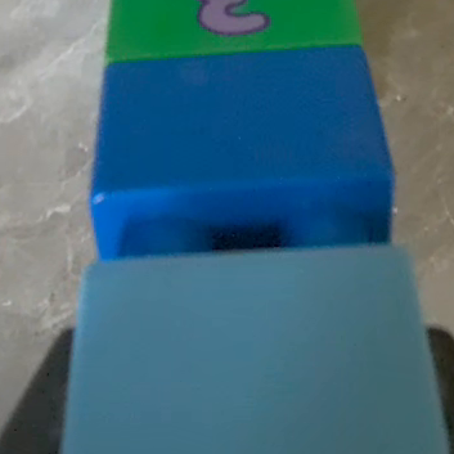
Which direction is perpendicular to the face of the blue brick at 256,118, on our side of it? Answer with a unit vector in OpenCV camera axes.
(-0.02, -0.56, -0.83)

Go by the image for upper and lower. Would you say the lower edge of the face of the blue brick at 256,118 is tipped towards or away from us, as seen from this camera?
Towards us

